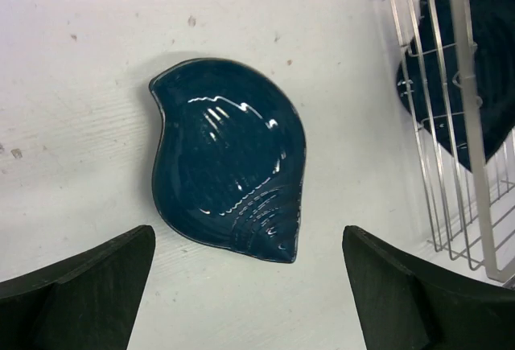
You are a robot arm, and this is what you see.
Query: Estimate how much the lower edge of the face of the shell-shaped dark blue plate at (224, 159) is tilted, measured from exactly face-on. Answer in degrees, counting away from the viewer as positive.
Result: 4
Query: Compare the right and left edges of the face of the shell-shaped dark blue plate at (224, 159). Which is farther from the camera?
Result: the right edge
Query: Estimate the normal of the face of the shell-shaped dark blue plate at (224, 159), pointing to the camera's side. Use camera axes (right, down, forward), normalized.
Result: x=0.48, y=0.10, z=-0.87
